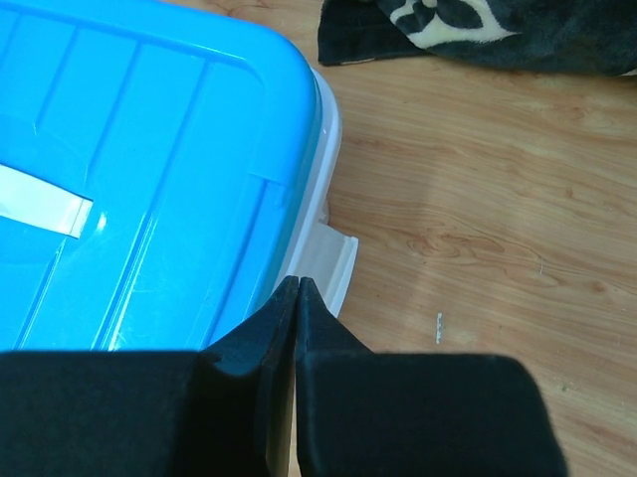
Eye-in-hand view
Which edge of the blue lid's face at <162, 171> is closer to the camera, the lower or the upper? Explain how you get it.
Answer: Normal (right, down, forward): [-0.19, -0.13, -0.97]
Result: the lower edge
